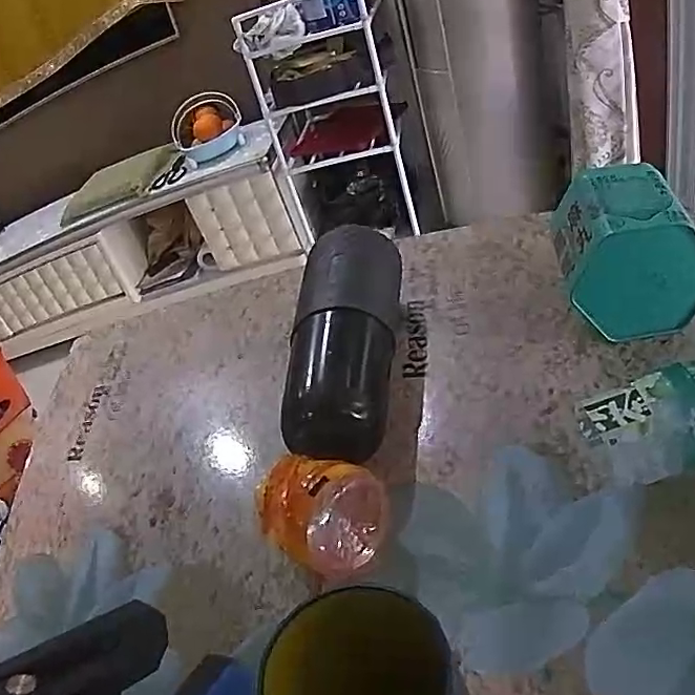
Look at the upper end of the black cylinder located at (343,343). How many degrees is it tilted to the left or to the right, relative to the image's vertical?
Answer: 6° to the right
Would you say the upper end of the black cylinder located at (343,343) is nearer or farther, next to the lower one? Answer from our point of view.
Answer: farther
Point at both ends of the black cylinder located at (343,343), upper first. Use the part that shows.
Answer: (358,225) and (332,460)
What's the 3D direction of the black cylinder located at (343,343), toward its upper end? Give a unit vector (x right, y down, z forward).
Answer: x=0.07, y=-0.79, z=0.61
